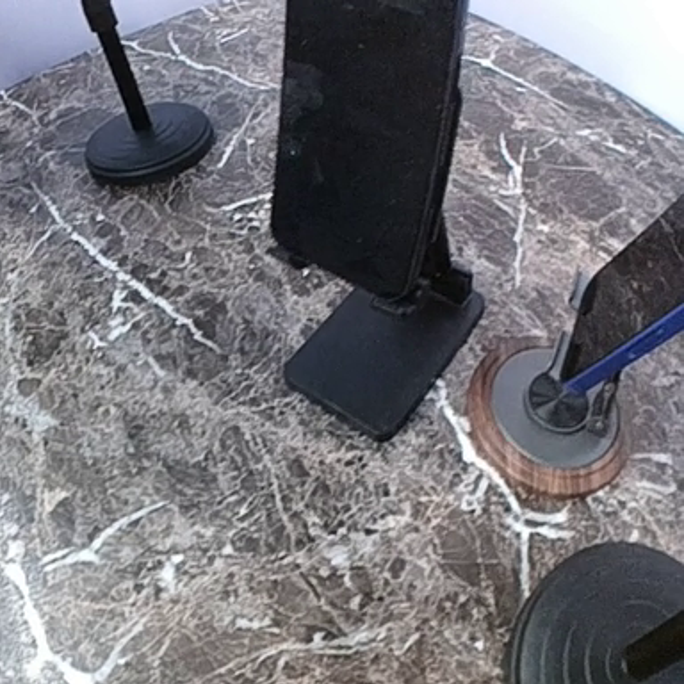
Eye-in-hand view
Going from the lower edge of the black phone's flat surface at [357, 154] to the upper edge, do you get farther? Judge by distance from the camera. Nope
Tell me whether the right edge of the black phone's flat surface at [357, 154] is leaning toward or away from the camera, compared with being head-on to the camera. Toward
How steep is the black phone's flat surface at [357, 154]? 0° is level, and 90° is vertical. 69°
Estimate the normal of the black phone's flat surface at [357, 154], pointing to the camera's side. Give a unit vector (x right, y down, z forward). [-0.49, 0.39, -0.78]
